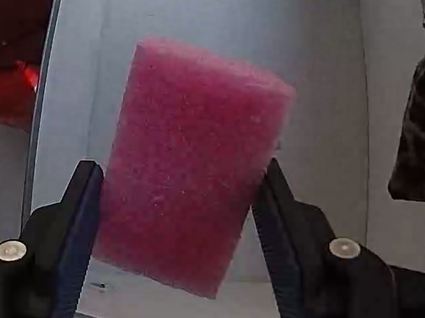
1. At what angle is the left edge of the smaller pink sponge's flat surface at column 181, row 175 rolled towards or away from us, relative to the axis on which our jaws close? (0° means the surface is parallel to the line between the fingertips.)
8 degrees away
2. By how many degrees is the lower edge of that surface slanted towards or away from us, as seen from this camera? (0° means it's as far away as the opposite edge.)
18 degrees away
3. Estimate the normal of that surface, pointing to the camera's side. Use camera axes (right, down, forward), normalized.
(-0.05, 0.28, -0.96)
